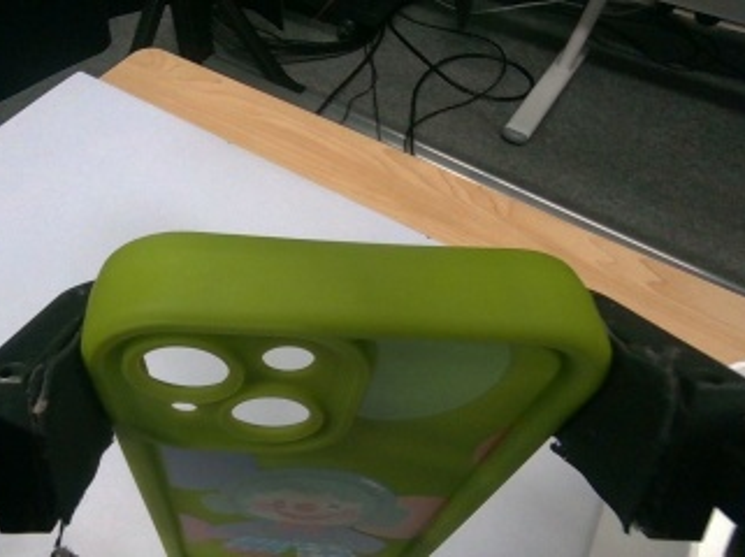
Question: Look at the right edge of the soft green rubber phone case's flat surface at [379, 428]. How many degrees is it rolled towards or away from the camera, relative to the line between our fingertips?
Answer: 1° towards

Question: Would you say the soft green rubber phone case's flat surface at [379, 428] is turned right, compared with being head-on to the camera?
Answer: yes

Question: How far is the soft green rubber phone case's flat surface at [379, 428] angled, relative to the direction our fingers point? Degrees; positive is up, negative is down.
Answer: -27

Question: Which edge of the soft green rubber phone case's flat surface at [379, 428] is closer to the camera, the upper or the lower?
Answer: upper

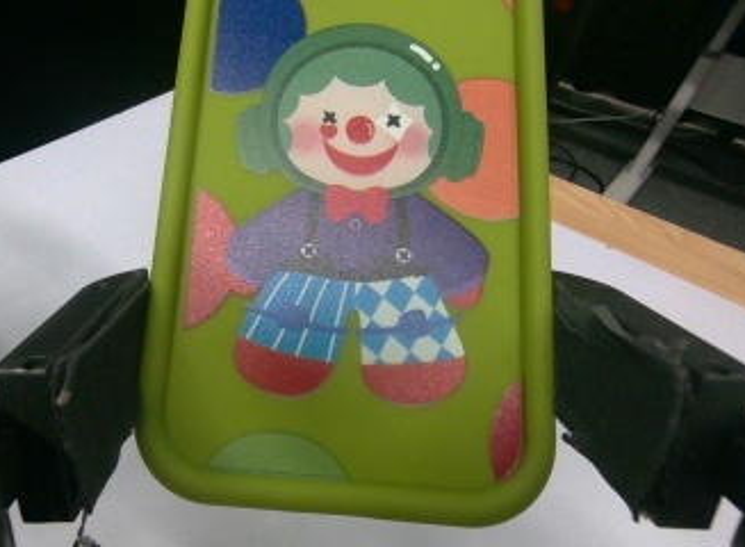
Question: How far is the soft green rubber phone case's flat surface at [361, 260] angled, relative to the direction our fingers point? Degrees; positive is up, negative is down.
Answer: 28

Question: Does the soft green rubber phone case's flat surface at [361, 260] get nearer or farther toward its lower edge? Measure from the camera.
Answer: nearer

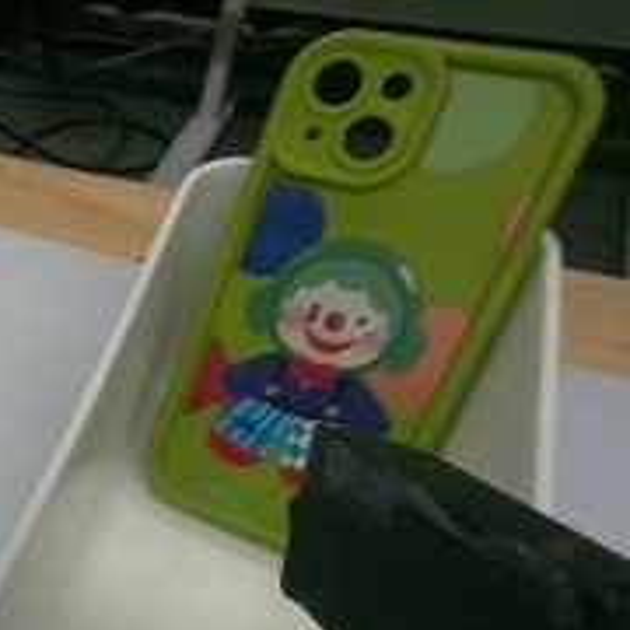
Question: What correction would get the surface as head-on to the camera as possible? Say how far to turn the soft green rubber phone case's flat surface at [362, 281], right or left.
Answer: 0°

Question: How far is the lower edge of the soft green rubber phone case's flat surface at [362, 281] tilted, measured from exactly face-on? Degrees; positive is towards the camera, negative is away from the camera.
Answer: 0

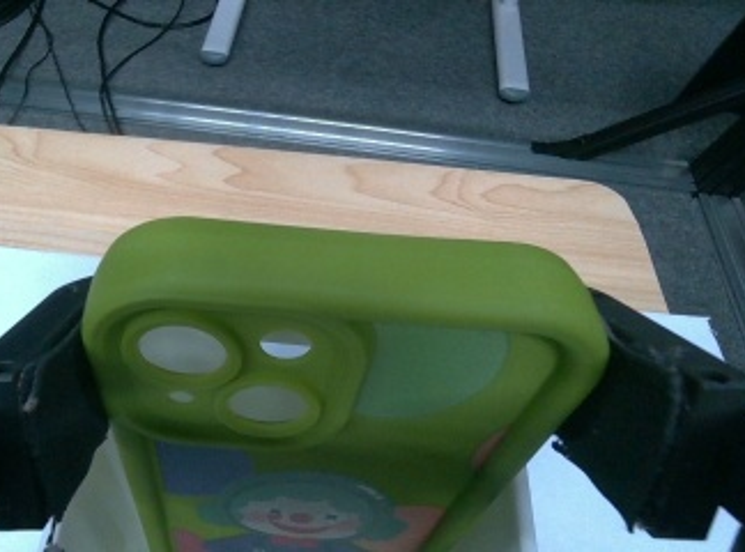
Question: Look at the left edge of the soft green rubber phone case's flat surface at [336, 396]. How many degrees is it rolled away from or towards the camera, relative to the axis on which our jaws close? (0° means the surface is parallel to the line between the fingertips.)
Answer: 3° away

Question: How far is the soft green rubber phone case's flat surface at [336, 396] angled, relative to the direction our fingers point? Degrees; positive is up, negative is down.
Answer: -21

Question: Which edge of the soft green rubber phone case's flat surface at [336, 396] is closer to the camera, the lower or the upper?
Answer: upper

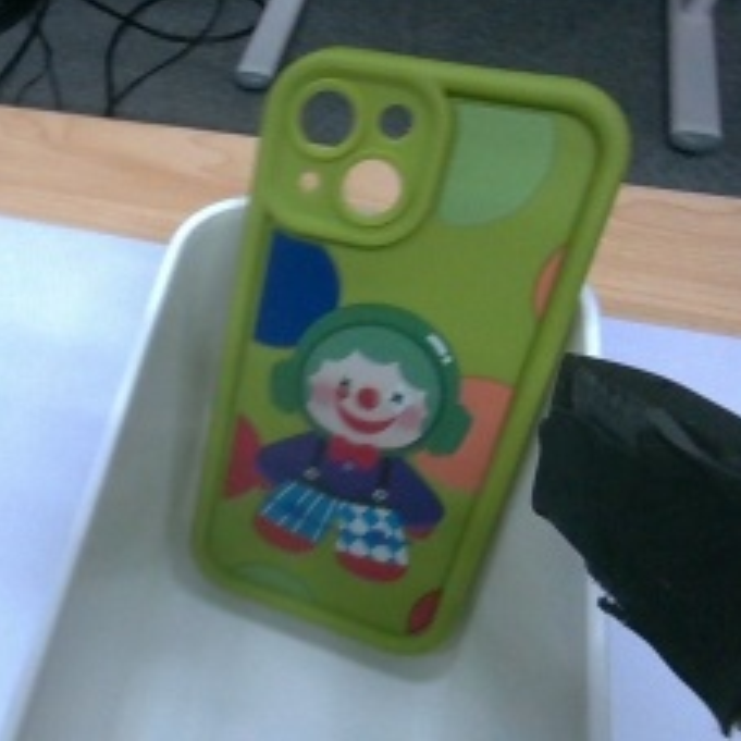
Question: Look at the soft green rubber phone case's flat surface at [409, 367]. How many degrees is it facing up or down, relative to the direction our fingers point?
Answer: 2° down

